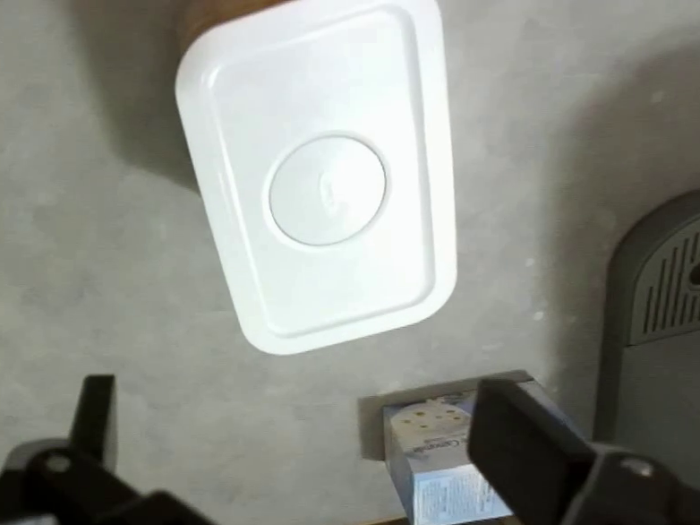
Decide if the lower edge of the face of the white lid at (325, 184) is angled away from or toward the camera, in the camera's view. away
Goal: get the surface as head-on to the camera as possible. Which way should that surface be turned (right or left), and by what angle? turn it left by 15 degrees
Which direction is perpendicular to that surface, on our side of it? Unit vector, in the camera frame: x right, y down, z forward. [0.27, 0.47, -0.84]
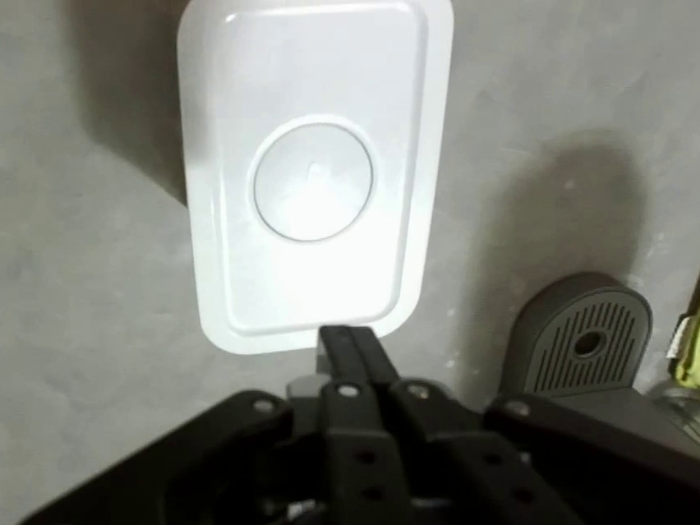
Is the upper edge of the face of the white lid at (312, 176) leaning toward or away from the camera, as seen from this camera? toward
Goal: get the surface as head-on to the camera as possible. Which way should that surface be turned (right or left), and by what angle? turn it left by 16 degrees
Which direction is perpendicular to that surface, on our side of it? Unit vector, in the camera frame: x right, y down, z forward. [0.31, 0.43, -0.85]
